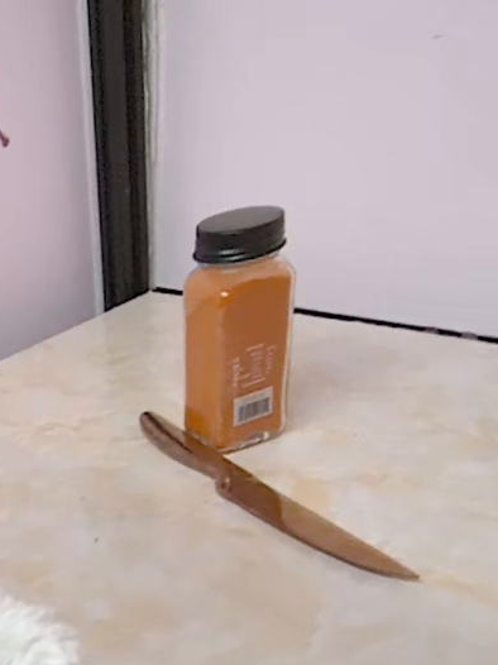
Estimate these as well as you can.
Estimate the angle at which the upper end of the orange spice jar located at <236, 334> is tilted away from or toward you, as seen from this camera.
15 deg toward

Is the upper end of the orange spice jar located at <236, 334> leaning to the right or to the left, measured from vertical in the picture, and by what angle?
2 deg right

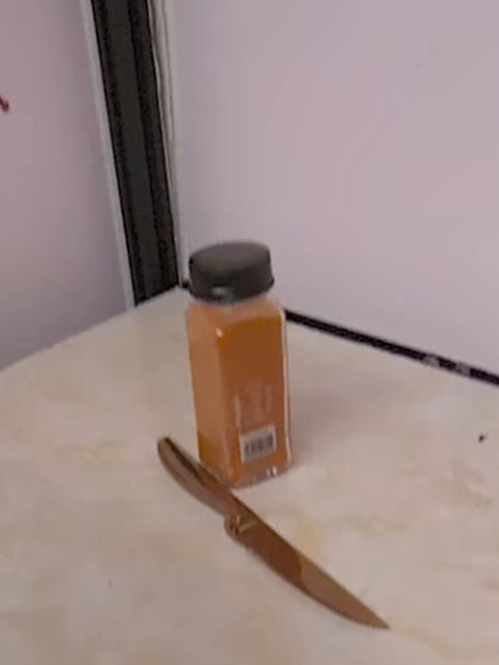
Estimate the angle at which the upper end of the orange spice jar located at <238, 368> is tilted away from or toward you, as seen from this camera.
18 deg toward

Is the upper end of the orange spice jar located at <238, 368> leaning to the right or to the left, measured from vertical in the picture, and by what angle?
4 deg left

